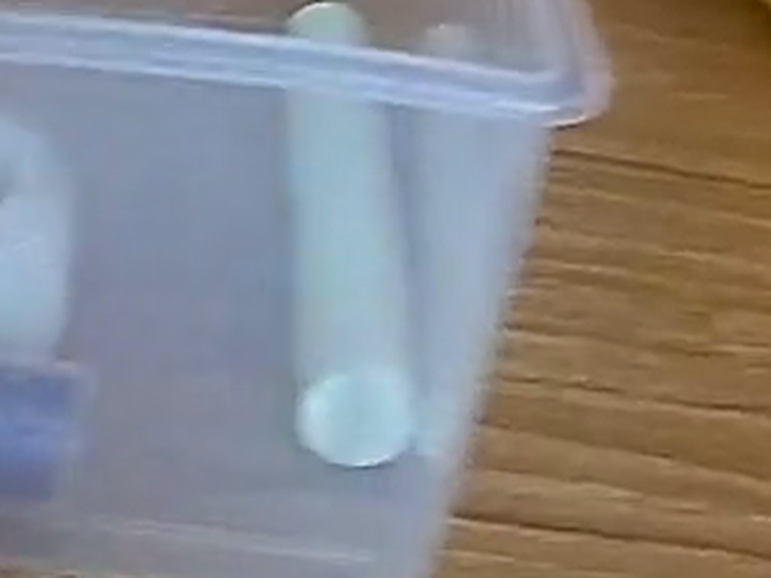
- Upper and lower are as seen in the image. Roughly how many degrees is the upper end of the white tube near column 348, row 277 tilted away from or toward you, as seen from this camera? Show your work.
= Ends: upper column 333, row 87; lower column 358, row 467
Axis, lower to upper (right, down, forward): (-0.02, -0.78, -0.62)
Result: 39 degrees toward.
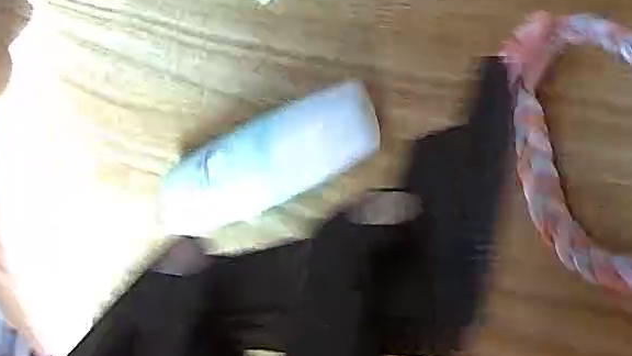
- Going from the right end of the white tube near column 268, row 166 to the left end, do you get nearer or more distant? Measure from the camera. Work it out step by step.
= Ends: left column 159, row 222; right column 377, row 107
Axis, right to left (right, down, forward): (-0.80, 0.43, 0.42)
Result: More distant.
